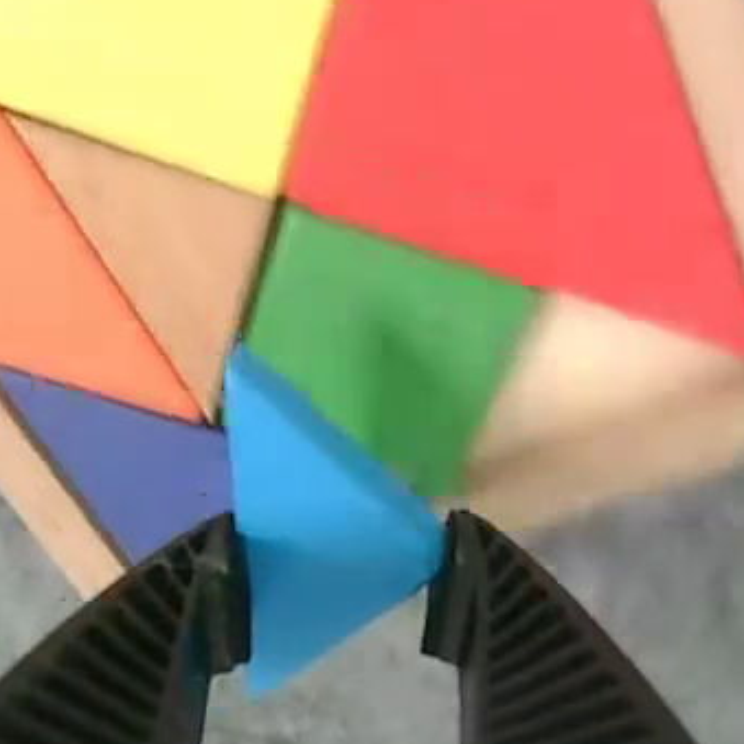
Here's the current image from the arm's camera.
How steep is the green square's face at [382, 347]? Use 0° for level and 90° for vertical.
1 degree.

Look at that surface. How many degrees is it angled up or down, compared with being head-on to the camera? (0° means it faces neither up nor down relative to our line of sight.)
26 degrees down.

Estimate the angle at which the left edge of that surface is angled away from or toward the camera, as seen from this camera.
1 degree toward the camera.

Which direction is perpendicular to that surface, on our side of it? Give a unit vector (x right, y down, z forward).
(0.01, 0.45, -0.89)

